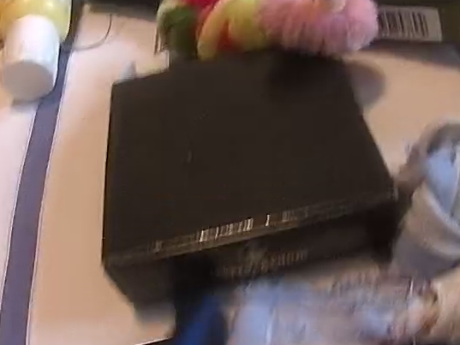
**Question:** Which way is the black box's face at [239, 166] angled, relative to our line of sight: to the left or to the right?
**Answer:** left

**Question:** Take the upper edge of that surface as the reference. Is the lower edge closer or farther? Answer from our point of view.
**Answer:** closer

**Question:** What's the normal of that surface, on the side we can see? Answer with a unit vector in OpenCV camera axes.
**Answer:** [-0.19, -0.65, -0.74]

